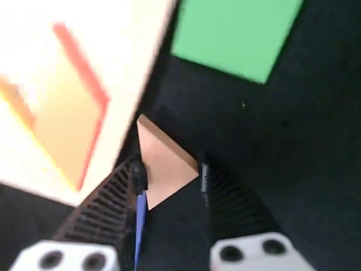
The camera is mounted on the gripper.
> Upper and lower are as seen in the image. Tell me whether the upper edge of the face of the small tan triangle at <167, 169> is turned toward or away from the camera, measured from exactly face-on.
Toward the camera.
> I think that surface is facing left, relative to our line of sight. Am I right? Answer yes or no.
Yes.
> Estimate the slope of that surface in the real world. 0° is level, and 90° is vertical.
2°.
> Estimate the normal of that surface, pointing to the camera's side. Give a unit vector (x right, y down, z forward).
(-0.08, 0.51, -0.86)
